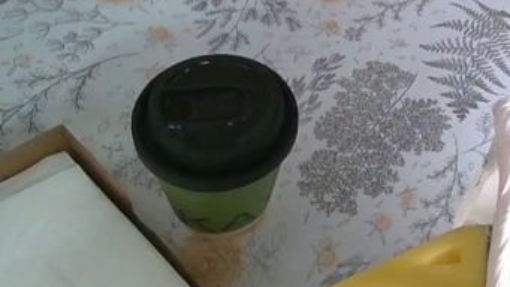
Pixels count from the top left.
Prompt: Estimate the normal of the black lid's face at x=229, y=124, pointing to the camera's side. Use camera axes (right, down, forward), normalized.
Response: [0.03, -0.50, -0.87]

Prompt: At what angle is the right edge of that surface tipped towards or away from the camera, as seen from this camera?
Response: 0 degrees

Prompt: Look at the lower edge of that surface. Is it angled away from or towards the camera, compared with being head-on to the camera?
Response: towards the camera

